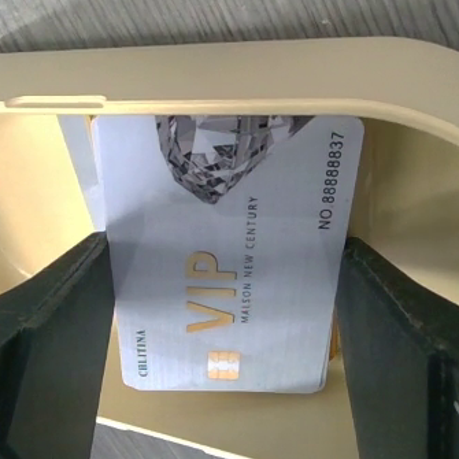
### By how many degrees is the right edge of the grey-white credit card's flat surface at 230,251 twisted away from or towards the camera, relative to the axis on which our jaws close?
5 deg towards the camera

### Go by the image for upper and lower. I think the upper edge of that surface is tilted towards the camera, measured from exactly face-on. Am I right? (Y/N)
Y

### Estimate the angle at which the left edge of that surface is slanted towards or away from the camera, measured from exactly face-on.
6 deg away from the camera

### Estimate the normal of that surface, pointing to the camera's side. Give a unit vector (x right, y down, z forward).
(-0.08, 0.57, -0.82)

